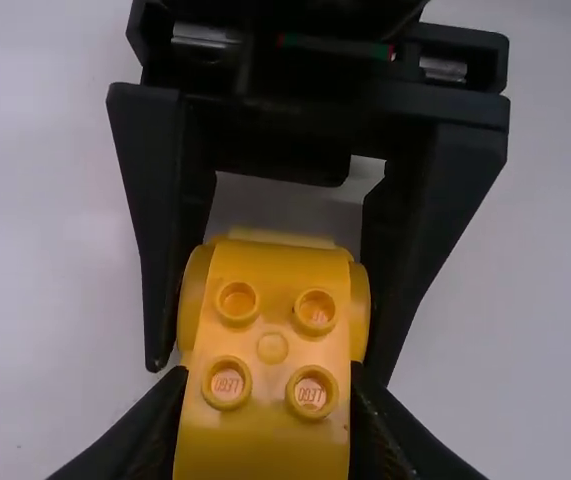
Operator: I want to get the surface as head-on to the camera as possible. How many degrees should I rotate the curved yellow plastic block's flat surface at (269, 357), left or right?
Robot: Turn it left by 1°.
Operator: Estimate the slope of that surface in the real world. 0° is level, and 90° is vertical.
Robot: 6°.
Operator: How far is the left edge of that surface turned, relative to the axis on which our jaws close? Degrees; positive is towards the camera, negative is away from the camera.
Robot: 1
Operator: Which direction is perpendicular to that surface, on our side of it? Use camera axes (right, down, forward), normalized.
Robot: [0.06, -0.41, -0.91]
